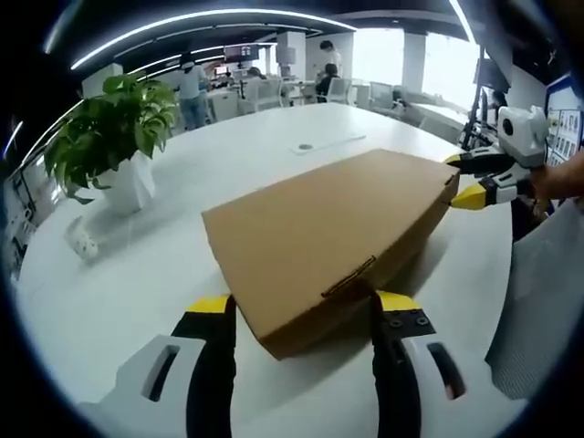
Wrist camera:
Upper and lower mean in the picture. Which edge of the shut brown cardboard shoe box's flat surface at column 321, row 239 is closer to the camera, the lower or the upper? the lower edge
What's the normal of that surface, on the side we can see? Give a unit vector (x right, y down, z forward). x=-0.15, y=-0.80, z=-0.58
